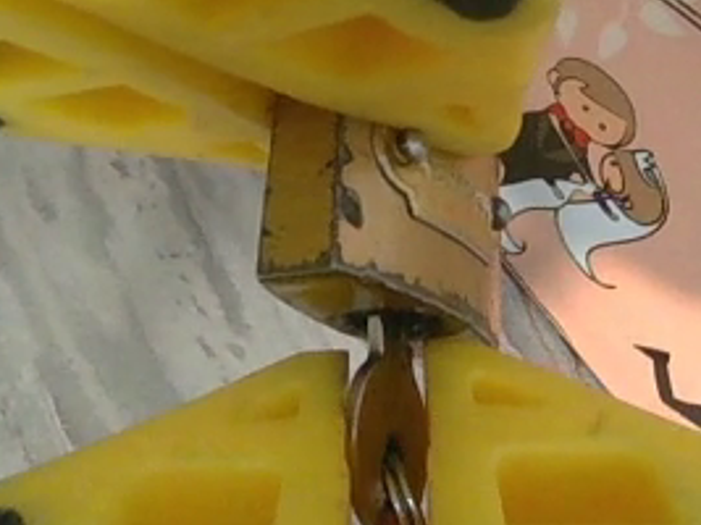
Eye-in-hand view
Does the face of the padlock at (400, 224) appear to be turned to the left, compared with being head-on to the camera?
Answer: no
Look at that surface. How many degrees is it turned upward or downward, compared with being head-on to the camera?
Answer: 5° up
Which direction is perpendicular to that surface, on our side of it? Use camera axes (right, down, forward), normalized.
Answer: (0.71, -0.03, -0.71)
